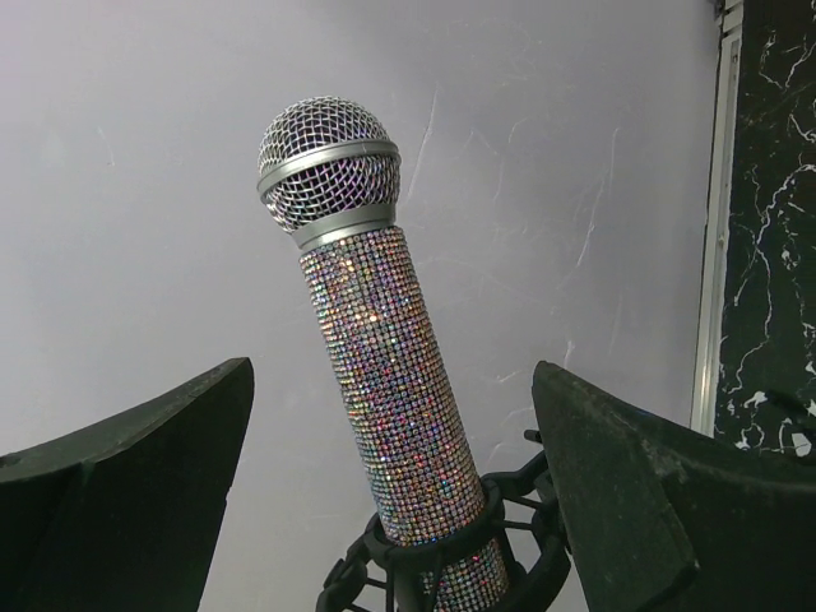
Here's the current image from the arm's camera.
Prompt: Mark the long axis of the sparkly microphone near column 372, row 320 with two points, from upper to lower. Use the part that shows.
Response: column 305, row 101 and column 440, row 540

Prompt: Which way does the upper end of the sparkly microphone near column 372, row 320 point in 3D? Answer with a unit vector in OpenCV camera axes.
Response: (-0.29, -0.95, -0.07)

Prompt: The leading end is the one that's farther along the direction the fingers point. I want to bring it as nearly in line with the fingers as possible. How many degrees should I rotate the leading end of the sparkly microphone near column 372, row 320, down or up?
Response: Turn it 44 degrees down

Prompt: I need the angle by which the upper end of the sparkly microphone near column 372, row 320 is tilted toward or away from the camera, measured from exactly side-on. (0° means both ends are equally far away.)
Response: 5 degrees toward

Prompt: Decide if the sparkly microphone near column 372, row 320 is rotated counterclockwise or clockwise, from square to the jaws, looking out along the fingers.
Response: Counterclockwise

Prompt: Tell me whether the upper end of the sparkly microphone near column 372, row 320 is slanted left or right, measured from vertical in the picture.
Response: Left

